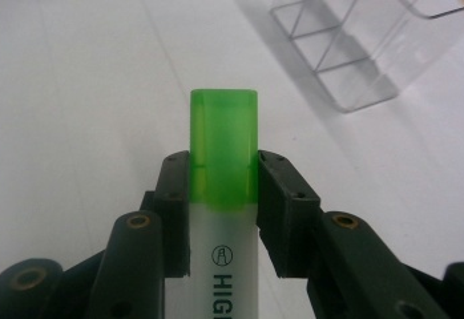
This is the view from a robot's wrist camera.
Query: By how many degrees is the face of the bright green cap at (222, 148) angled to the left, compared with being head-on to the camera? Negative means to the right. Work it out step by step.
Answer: Normal (right, down, forward): x=0.10, y=-0.04, z=-0.99
Result: -4
